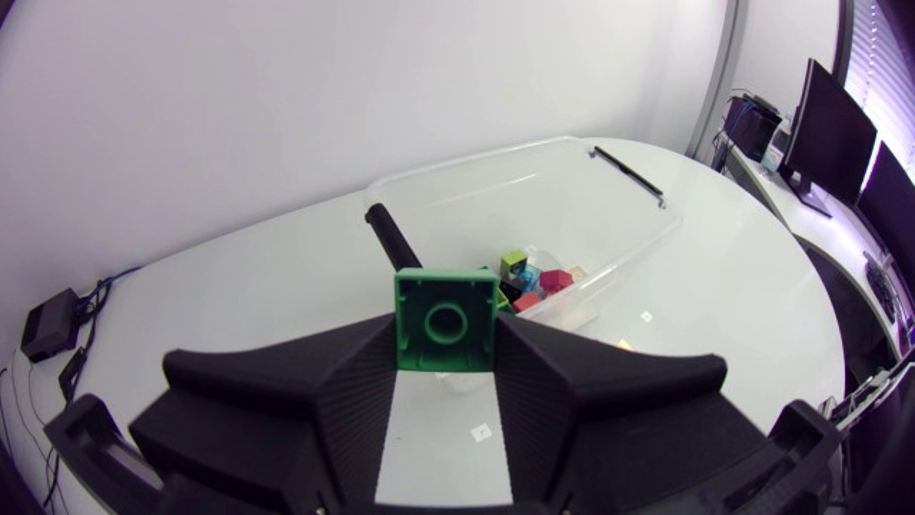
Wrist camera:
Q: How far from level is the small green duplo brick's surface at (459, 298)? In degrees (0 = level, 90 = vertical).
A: 48°.
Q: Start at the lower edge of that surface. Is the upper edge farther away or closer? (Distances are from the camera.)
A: Closer.
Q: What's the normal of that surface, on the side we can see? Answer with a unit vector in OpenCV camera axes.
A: x=0.02, y=0.08, z=-1.00
